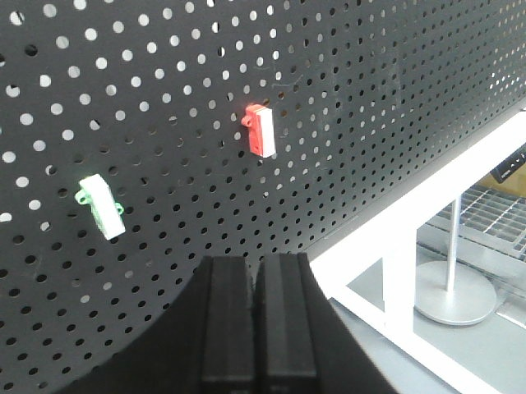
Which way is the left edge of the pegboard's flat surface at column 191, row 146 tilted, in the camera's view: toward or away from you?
toward
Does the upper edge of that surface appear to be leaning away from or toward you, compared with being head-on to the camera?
toward
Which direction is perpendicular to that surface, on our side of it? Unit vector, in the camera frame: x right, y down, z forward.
[0.62, 0.35, -0.70]
